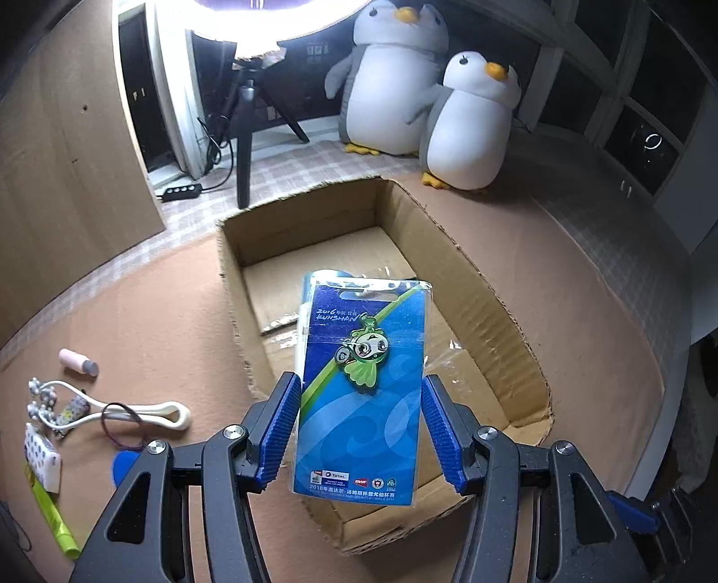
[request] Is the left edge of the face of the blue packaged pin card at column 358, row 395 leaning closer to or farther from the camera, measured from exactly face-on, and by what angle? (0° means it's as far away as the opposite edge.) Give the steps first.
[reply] Normal (right, down, forward): x=-0.08, y=-0.35, z=-0.93
Result: farther from the camera by 5 degrees
